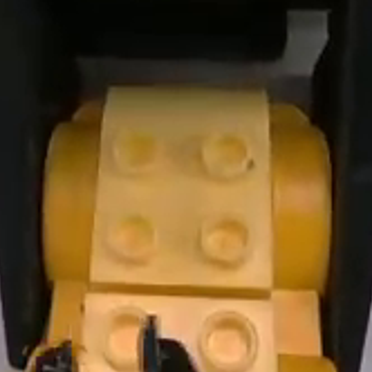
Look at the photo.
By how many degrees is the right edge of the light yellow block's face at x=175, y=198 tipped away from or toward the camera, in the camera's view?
1 degree away

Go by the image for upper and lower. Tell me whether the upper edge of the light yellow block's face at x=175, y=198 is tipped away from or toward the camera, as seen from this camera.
away

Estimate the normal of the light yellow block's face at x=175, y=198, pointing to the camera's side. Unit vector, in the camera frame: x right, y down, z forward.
[0.03, -0.41, -0.91]

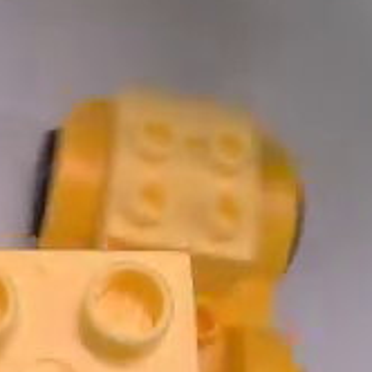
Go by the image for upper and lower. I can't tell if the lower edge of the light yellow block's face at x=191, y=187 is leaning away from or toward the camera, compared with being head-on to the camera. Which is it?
toward

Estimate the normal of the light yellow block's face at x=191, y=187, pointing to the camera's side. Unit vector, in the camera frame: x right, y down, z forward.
[0.21, -0.49, -0.84]

